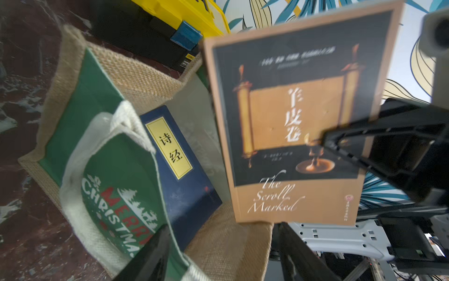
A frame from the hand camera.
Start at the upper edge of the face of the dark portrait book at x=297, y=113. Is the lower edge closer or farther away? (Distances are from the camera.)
Farther away.
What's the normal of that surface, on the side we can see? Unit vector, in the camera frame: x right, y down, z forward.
(-0.05, 0.41, -0.91)
